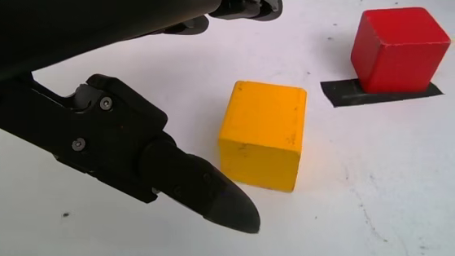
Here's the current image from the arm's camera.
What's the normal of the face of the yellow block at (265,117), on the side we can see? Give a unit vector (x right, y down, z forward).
[-0.03, -0.58, -0.82]

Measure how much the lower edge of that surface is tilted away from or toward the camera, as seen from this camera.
37 degrees toward.

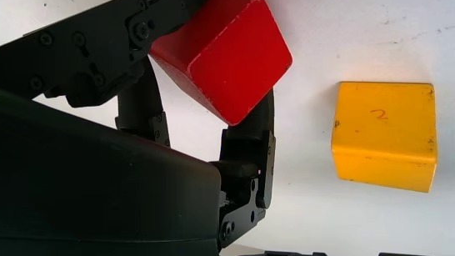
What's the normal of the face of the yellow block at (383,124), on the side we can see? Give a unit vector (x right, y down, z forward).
[-0.32, -0.51, -0.79]

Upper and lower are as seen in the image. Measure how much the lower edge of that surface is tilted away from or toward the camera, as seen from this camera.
32 degrees toward.

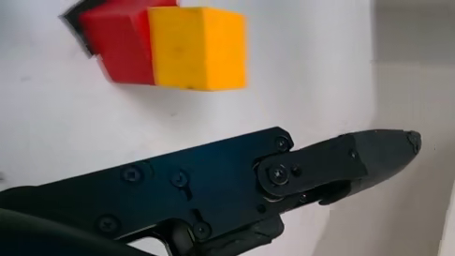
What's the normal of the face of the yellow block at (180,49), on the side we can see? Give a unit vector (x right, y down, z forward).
[-0.58, 0.20, -0.79]

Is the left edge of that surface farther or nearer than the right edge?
Farther.

